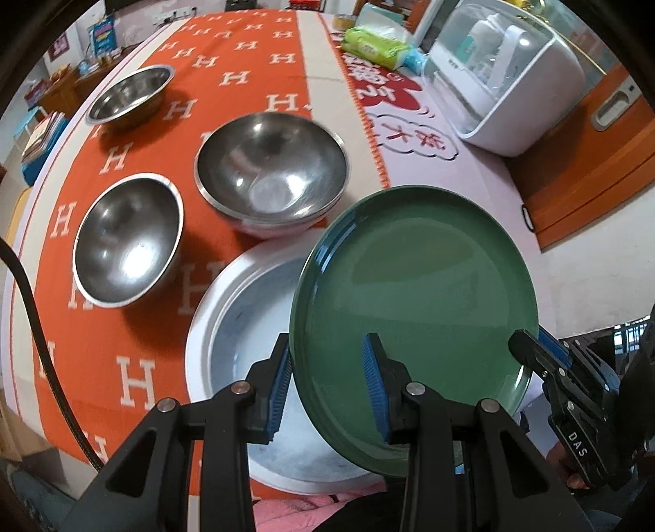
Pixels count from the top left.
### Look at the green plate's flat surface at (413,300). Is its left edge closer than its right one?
Yep.

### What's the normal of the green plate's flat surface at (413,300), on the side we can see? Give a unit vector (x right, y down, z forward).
x=0.13, y=-0.18, z=-0.98

